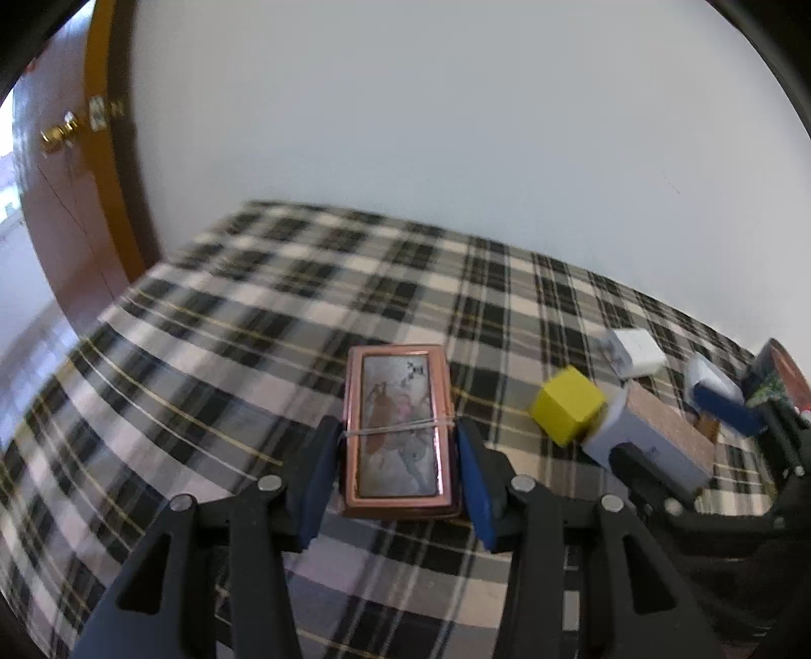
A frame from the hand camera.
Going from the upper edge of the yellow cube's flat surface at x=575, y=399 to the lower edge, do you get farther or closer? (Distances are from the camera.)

closer

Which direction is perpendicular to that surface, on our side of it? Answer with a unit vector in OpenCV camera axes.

x=-0.03, y=-0.73, z=-0.68

